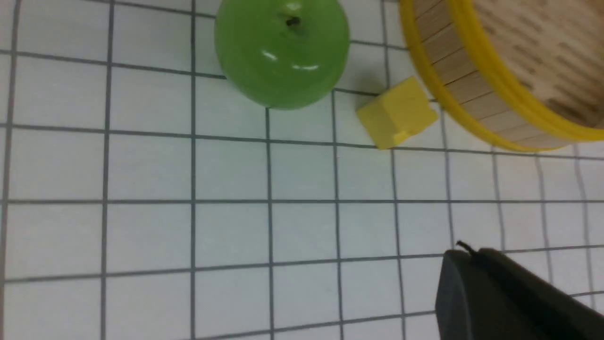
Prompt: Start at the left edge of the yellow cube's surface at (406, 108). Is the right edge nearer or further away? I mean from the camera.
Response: further away

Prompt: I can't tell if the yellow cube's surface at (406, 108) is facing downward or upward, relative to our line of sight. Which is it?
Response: up

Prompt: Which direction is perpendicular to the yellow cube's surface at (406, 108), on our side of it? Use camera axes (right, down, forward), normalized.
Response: x=0.37, y=-0.13, z=-0.92

